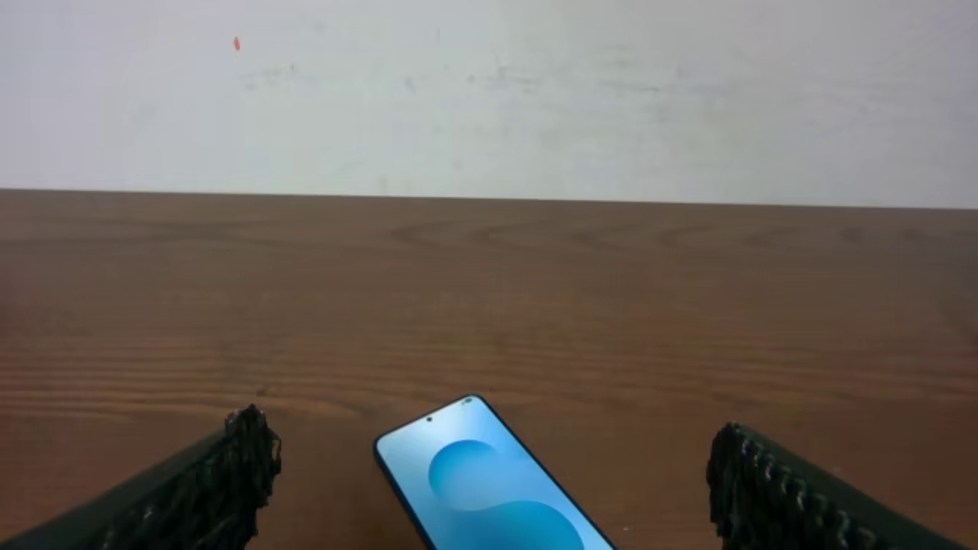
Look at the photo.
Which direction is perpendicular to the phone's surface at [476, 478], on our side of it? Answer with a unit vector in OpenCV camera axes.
x=0.05, y=-0.84, z=-0.53
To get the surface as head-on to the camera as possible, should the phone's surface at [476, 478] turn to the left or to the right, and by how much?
Turn it to the left by 2°.
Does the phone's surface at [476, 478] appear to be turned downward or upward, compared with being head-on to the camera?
Upward.
